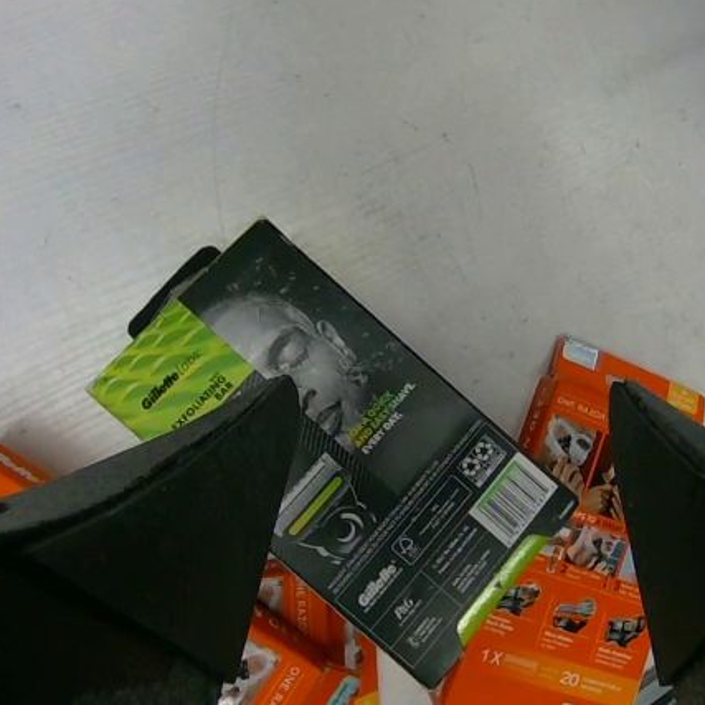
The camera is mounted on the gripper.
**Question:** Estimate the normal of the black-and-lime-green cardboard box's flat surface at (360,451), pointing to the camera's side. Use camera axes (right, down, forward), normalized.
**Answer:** (-0.03, -0.10, -0.99)

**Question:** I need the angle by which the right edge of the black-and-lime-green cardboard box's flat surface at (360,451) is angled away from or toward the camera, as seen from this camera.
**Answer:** Toward by 1 degree.

